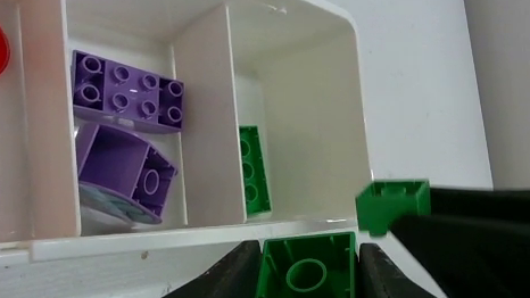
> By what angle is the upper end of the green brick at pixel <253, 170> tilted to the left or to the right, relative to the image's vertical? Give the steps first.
Ends: upper <247, 125>; lower <259, 213>
Result: 7 degrees left
